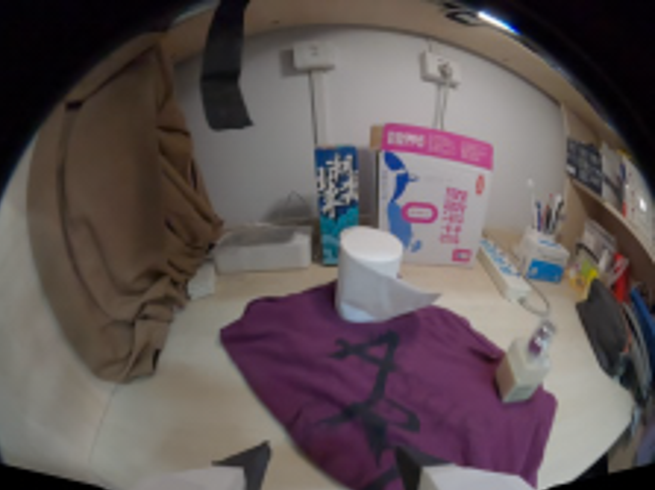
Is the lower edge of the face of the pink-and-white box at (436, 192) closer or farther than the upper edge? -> Farther.
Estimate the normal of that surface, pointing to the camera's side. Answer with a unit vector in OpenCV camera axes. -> [-0.06, 0.44, -0.89]
